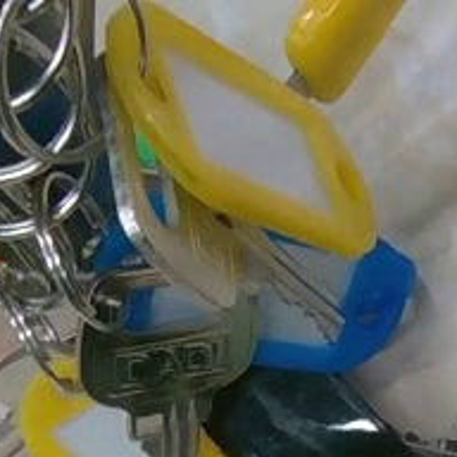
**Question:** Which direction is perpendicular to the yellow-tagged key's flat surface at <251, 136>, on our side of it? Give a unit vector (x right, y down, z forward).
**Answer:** [0.60, -0.54, -0.59]

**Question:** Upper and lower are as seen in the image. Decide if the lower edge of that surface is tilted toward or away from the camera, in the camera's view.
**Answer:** toward

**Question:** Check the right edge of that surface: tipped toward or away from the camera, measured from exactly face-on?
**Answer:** away

